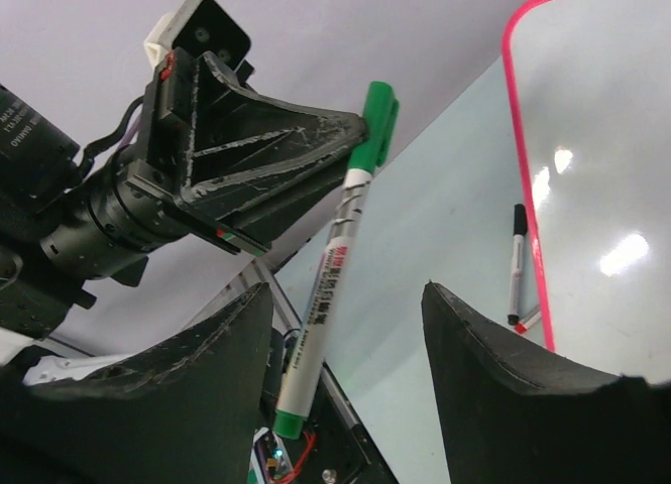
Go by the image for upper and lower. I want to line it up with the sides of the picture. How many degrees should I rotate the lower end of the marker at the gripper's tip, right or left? Turn it 17° right
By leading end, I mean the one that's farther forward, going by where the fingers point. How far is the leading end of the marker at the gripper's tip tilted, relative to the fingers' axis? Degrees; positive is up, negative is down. 20
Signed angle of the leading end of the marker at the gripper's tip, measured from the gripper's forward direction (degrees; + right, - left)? 17
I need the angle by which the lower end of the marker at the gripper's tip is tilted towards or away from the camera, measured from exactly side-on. 19° towards
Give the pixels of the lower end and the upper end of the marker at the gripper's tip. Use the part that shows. x=281, y=436 and x=390, y=84
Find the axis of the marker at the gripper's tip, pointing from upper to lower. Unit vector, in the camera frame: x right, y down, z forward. [-0.29, 0.91, -0.31]
